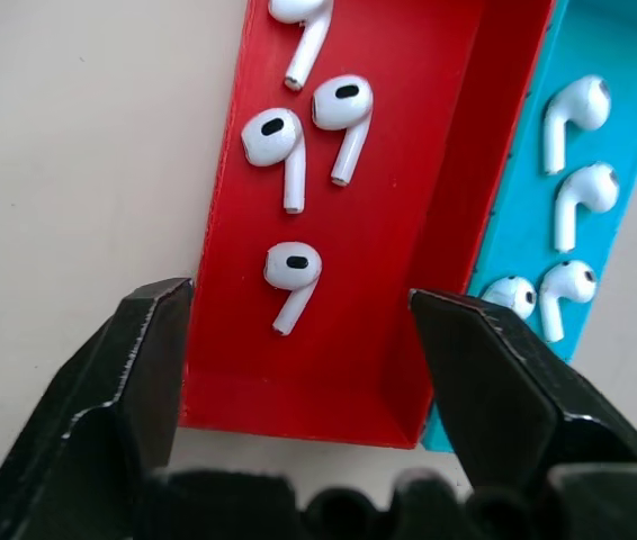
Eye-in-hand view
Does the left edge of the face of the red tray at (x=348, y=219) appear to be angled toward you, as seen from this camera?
Yes
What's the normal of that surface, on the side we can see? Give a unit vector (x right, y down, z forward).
[0.24, 0.22, -0.95]
